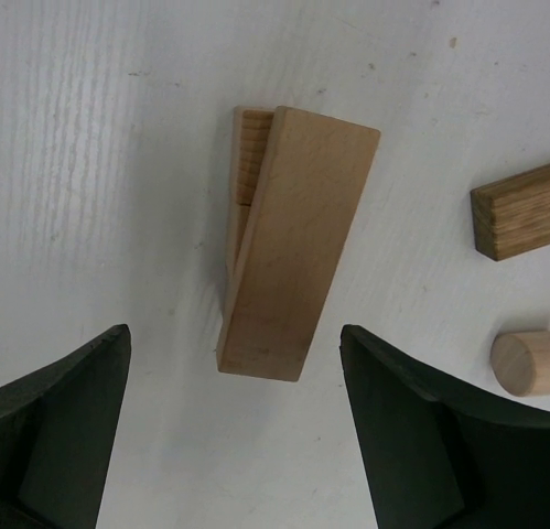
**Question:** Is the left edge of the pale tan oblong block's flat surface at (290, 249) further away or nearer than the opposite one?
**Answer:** nearer

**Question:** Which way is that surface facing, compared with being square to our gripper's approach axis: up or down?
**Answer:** up

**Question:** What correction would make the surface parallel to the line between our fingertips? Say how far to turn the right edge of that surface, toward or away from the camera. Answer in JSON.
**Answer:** {"turn": "toward", "degrees": 6}

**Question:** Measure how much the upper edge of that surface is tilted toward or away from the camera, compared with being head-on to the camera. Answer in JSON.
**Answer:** {"direction": "toward", "degrees": 20}

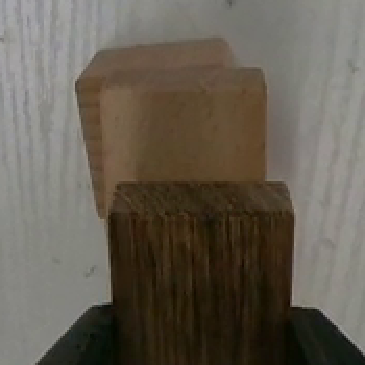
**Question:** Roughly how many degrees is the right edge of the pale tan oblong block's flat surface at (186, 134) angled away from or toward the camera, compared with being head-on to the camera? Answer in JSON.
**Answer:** {"direction": "toward", "degrees": 6}

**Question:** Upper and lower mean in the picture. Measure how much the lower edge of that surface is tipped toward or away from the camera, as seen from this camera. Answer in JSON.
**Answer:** {"direction": "toward", "degrees": 5}

